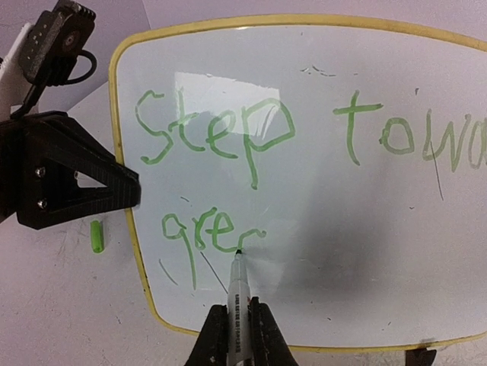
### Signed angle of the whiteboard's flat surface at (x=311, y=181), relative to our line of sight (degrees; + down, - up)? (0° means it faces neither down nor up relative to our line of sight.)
18

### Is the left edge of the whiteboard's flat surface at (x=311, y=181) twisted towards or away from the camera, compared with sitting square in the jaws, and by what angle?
13° away

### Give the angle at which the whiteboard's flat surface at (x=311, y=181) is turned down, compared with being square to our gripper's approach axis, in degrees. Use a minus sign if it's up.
-7

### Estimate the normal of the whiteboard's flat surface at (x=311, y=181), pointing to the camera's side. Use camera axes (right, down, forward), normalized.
(-0.20, 0.31, -0.93)

